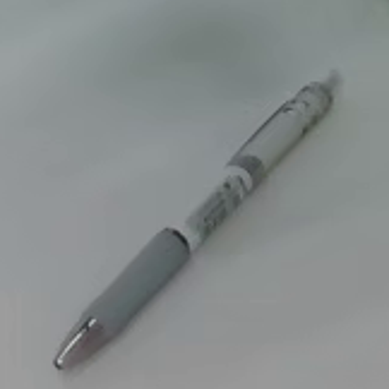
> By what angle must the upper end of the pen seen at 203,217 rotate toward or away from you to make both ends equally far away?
turn it toward me by 34 degrees
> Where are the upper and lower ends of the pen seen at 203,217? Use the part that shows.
338,74 and 59,369
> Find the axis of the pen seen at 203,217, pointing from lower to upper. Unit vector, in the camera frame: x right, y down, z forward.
[0.58, -0.59, 0.56]
